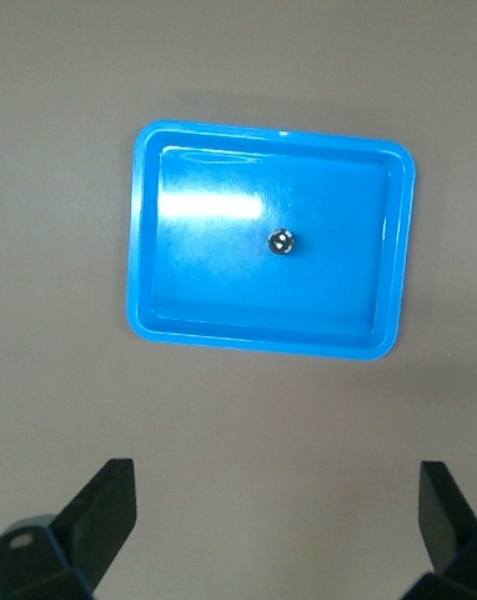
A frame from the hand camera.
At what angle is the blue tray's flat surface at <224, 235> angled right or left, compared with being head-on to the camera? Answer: 9° left.
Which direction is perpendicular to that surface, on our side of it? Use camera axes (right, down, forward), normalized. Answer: (-0.12, 0.12, -0.99)
